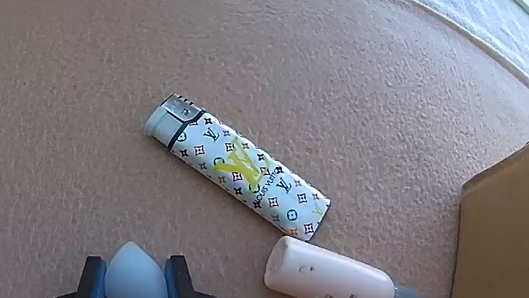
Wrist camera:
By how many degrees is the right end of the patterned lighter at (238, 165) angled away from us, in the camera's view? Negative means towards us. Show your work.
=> Ends: right (318, 227); left (155, 106)
Axis, left to right (right, down, forward): x=0.81, y=0.58, z=-0.02
Result: -3
